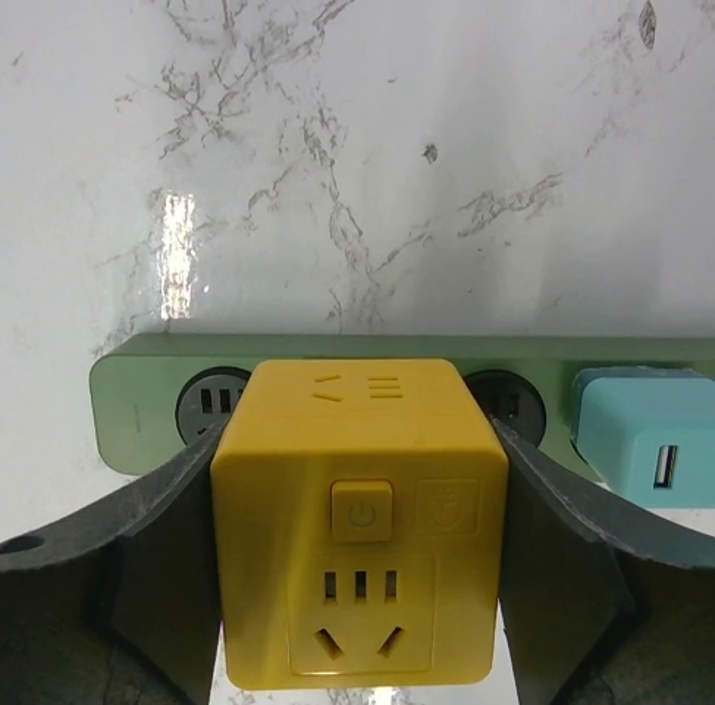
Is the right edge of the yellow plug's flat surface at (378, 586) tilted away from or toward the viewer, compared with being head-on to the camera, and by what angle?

away from the viewer by 4 degrees

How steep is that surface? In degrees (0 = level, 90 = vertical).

6 degrees

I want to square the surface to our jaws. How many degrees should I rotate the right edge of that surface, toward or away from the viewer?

turn it toward the viewer by 2 degrees

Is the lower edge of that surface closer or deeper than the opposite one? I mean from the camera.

deeper

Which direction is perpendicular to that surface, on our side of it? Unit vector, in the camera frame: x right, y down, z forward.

x=0.03, y=0.19, z=-0.98

